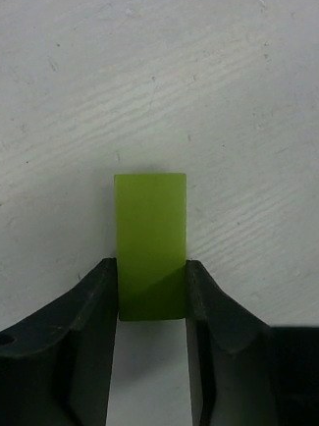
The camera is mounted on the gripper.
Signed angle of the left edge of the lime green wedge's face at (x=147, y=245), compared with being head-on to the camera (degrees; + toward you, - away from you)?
3

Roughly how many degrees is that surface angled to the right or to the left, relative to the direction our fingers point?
6 degrees to the right

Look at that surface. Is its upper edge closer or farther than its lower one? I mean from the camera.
closer

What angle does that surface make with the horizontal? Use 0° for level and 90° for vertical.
3 degrees

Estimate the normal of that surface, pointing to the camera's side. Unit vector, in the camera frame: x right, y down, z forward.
[0.07, 0.09, -0.99]

